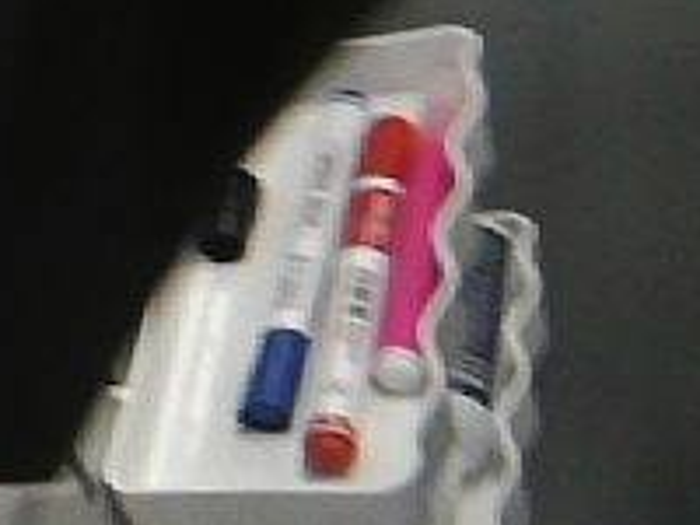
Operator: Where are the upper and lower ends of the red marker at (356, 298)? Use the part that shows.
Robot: (392, 116) and (321, 475)
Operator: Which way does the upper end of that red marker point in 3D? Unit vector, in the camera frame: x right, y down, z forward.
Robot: [0.12, -0.69, 0.71]
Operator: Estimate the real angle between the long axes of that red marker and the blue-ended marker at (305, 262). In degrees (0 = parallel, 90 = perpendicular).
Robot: 1 degree
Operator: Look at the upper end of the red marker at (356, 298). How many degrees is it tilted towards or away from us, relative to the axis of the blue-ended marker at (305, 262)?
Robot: towards us by 1 degree
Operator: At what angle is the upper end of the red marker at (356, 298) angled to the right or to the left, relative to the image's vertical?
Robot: to the right by 11 degrees
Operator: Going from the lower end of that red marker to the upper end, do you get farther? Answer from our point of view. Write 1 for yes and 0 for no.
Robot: 1
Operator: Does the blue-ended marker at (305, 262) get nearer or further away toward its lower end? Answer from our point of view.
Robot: nearer
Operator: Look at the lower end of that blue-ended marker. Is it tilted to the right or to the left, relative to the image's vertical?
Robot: to the left
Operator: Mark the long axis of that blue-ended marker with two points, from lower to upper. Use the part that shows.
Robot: (263, 431) and (350, 88)
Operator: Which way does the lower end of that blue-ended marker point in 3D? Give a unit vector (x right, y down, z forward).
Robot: [-0.14, 0.68, -0.72]
